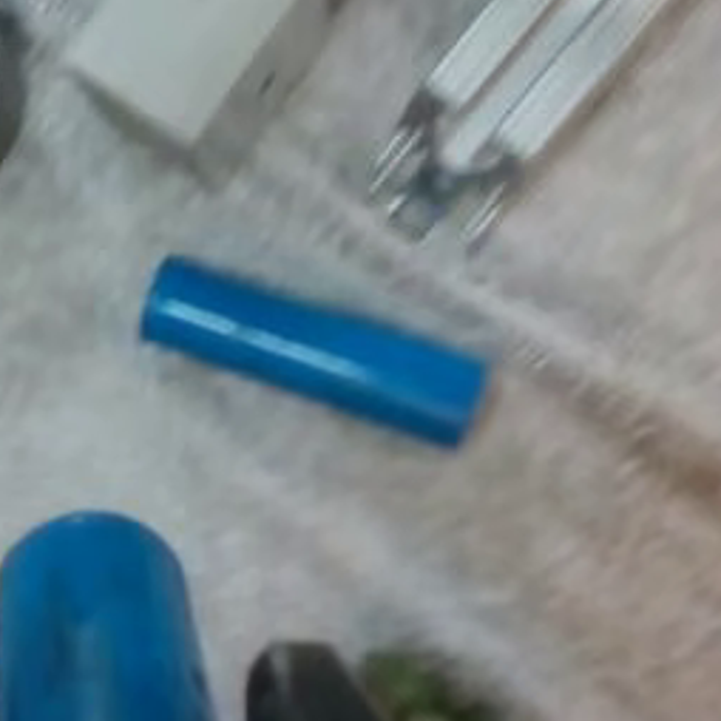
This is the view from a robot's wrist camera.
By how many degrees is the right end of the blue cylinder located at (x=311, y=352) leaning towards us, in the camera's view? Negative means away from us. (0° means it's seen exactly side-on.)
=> 5
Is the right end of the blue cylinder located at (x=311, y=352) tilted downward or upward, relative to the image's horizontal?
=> Down
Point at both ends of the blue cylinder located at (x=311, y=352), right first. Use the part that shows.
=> (x=480, y=413) and (x=148, y=293)
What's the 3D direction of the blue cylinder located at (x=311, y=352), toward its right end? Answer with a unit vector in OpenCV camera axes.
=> x=0.94, y=0.34, z=-0.05
